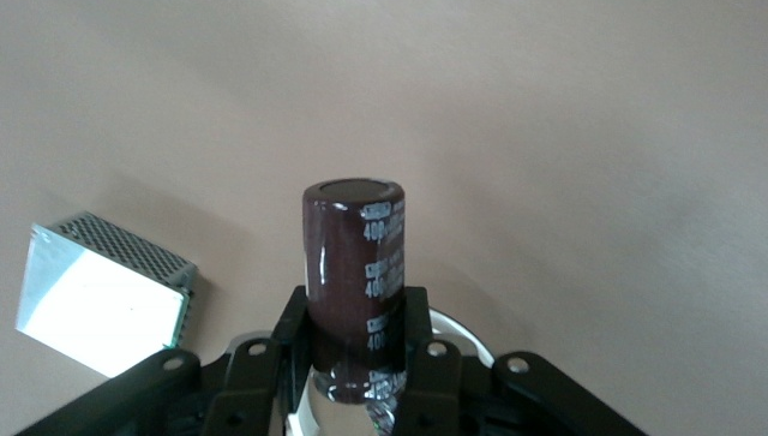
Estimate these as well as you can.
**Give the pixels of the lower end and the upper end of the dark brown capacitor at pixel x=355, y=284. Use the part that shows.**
x=356, y=401 and x=355, y=179

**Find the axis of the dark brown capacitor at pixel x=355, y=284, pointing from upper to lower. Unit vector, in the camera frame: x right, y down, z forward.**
[-0.01, 0.96, 0.28]

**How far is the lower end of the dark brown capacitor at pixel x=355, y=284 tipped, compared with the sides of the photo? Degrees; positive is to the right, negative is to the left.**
0

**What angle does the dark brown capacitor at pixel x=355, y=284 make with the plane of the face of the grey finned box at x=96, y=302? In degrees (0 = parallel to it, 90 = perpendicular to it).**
3 deg

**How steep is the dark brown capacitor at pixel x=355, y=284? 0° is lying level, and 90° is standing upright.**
3 deg

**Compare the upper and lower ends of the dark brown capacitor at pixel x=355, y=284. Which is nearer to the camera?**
the upper end

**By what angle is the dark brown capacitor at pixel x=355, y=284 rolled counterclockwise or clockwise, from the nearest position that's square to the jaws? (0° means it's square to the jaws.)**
clockwise by 2 deg

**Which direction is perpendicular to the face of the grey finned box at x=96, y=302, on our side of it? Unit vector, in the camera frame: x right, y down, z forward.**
[-0.19, 0.32, -0.93]

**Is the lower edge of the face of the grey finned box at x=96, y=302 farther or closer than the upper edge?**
farther

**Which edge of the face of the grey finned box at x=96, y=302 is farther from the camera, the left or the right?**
the left edge

